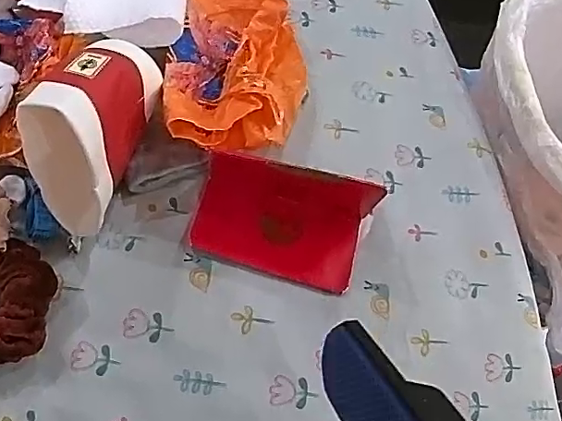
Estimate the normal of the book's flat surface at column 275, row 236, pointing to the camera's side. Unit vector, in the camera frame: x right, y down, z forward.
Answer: x=0.17, y=-0.44, z=-0.88
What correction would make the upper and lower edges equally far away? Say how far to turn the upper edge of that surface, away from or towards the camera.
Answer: turn it 24 deg towards the camera
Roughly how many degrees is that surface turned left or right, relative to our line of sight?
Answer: 11 deg right
